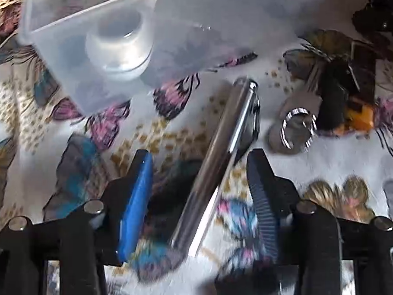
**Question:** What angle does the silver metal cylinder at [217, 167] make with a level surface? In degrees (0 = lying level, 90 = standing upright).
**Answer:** 0°

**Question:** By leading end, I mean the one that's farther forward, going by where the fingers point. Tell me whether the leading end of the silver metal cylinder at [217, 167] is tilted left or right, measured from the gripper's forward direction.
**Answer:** Right

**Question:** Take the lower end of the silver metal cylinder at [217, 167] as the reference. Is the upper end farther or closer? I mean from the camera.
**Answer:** Farther

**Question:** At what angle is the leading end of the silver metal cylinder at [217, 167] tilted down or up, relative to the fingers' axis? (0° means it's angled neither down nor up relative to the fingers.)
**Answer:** Up by 40°

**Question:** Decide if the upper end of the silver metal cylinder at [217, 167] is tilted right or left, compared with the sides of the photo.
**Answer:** Right

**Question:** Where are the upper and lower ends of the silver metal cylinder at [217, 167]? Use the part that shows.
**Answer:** [252, 79] and [179, 252]

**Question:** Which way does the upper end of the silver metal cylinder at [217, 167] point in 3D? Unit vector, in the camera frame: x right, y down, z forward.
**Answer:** [0.40, -0.85, 0.36]

